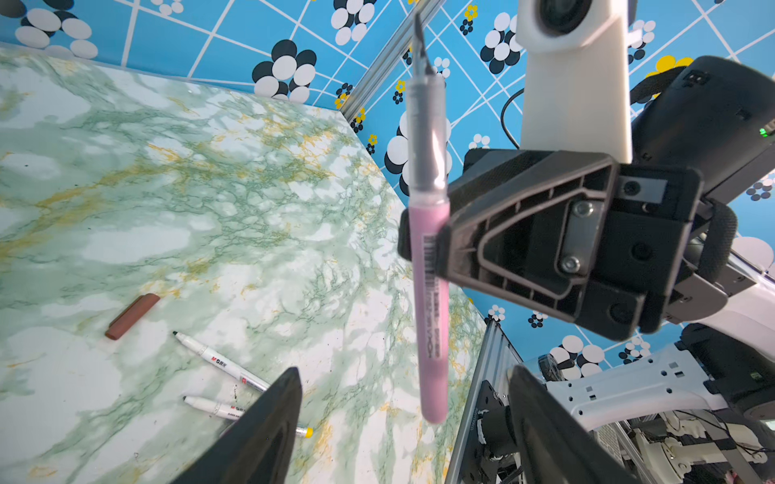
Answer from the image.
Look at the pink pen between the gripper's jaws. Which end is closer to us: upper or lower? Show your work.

Ends: upper (424, 14); lower (434, 423)
Axis, lower to upper (right, down, forward): [-0.07, -0.94, -0.34]
Result: upper

